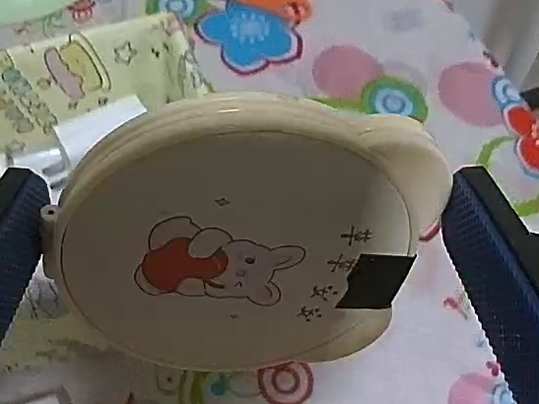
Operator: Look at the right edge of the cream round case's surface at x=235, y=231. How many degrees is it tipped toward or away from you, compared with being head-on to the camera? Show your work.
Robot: Normal (right, down, forward): [0.15, 0.60, -0.79]
Result: Away from me by 8 degrees
